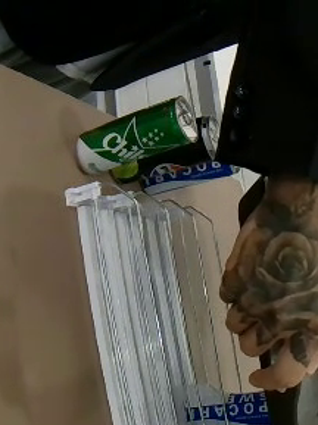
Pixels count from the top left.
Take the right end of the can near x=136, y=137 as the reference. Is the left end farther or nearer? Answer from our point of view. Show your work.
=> Ends: left x=78, y=159; right x=194, y=117
Axis, right to left (right, down, forward): x=-0.86, y=0.24, z=0.44
Result: farther
